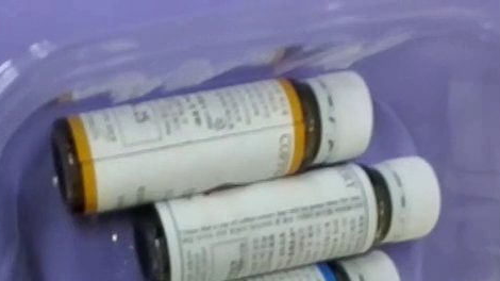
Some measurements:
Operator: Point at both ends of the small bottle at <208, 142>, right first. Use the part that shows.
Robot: <372, 110> and <55, 172>
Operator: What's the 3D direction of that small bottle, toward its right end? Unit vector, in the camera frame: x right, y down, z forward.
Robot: x=0.92, y=-0.15, z=0.35
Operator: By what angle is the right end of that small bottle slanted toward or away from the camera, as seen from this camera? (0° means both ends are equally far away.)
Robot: 18° away.
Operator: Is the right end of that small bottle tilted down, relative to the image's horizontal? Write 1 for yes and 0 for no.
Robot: 0
